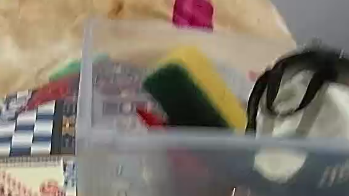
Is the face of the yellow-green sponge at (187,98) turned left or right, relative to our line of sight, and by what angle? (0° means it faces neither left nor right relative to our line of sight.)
8 degrees left

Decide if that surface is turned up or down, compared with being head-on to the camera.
down

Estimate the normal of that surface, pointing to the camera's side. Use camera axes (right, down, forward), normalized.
[-0.16, 0.26, -0.95]

